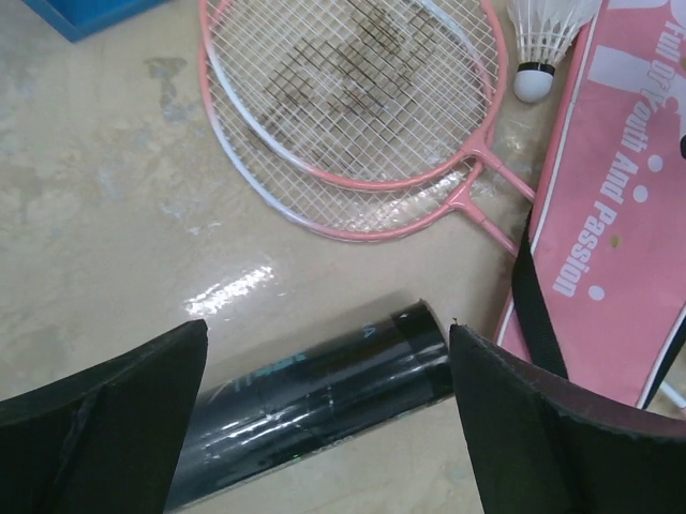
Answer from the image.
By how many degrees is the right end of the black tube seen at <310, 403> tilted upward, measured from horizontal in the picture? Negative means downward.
24

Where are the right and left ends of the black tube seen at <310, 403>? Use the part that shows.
<446, 342> and <154, 471>

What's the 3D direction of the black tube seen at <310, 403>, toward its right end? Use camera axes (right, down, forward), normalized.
[0.92, -0.40, 0.01]

